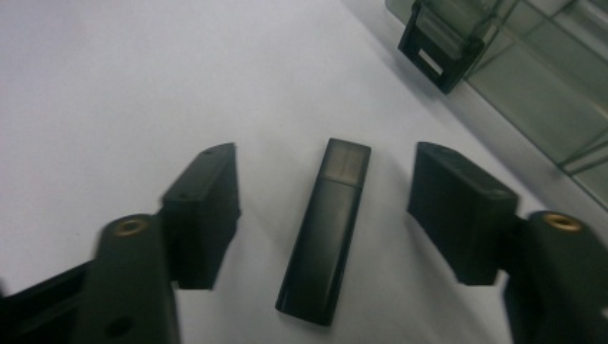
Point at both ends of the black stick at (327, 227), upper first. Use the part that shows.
(349, 142) and (303, 320)
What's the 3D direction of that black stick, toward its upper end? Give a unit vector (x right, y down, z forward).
[0.27, -0.92, 0.28]
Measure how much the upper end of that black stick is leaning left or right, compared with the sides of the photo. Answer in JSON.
{"direction": "right", "degrees": 15}
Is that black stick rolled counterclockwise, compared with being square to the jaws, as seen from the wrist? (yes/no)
No
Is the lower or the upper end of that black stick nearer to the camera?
Lower
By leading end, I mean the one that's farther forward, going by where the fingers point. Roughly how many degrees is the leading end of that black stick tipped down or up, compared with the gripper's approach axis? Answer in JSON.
{"direction": "up", "degrees": 55}
